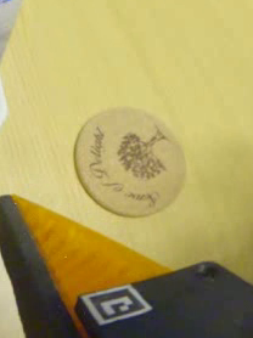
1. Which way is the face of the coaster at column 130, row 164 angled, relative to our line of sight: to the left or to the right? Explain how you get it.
Normal (right, down, forward): [0.51, -0.32, -0.80]
Result: to the right
